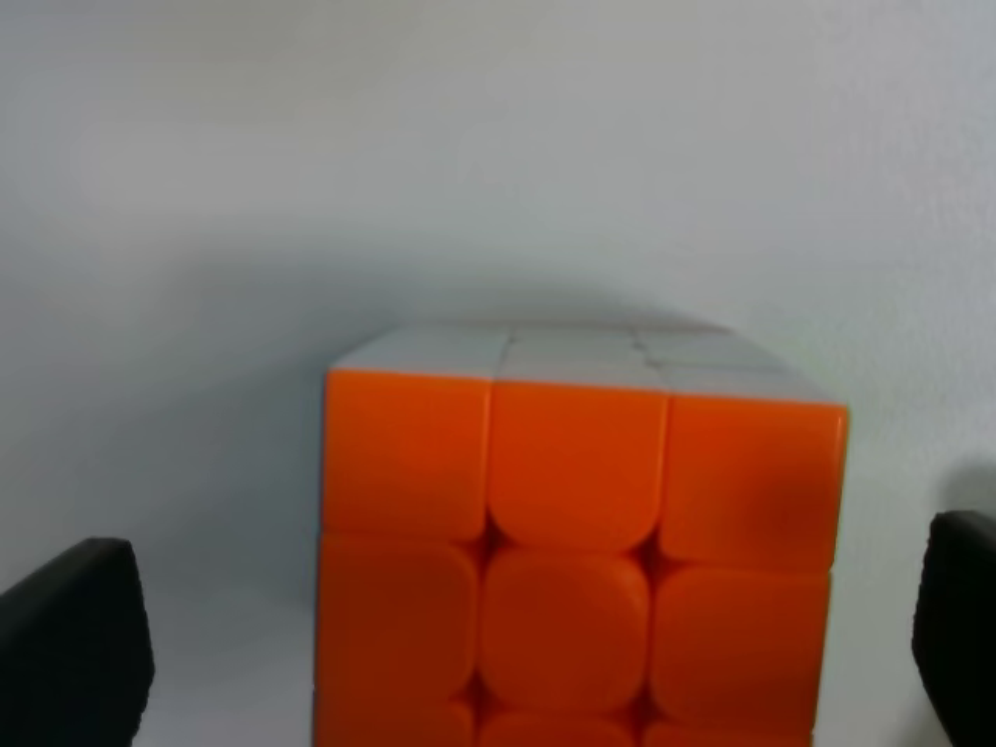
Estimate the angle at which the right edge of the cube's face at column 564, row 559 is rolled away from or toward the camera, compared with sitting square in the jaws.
toward by 3°
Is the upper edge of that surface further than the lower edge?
no
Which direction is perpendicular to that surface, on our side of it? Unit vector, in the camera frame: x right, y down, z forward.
x=-0.05, y=0.13, z=-0.99
